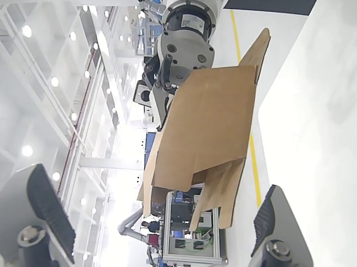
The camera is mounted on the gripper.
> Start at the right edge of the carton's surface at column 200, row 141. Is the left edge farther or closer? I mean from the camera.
farther
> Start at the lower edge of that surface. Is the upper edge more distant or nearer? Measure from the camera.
more distant
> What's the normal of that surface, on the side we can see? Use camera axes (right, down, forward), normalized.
(-0.26, -0.48, -0.84)
